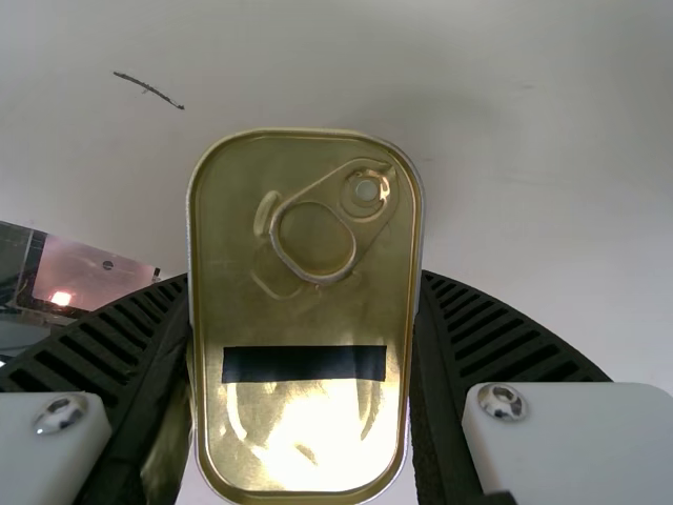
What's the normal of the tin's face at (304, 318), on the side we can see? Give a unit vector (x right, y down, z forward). x=0.09, y=0.13, z=-0.99
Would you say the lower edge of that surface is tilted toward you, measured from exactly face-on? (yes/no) no
